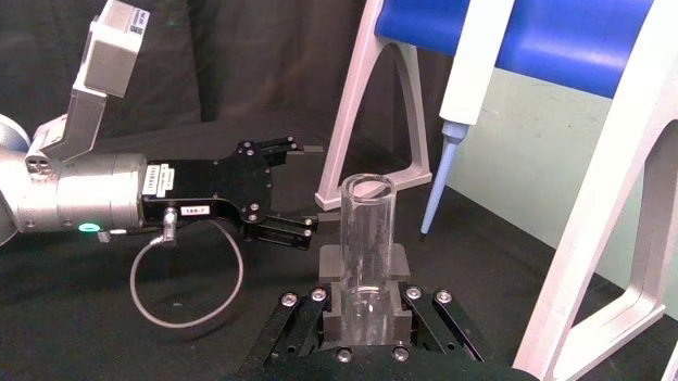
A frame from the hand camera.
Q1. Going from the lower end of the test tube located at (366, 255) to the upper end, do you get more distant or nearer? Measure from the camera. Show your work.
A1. Ends: upper (365, 174); lower (367, 345)
Axis, lower to upper (right, down, forward): (-0.02, -0.93, -0.37)
Result: Nearer.

